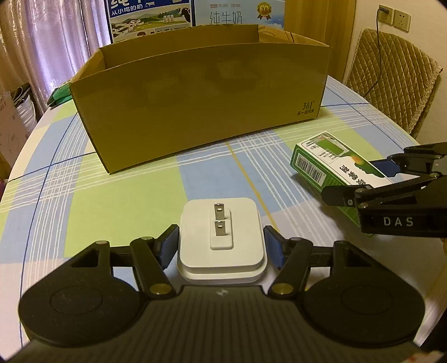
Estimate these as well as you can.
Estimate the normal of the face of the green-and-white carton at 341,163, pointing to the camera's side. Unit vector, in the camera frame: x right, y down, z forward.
[-0.01, -0.68, -0.73]
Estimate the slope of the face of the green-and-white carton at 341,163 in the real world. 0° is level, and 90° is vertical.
2°.
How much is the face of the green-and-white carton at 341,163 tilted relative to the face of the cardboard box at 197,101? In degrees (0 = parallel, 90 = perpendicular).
88°.
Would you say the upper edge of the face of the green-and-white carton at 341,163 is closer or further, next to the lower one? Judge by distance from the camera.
Further.
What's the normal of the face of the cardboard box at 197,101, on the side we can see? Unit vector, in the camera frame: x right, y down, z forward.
[0.38, 0.70, -0.61]
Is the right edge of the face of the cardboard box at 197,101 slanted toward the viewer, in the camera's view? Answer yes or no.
No.
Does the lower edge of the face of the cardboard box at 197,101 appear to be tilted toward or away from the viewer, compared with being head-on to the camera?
Away.
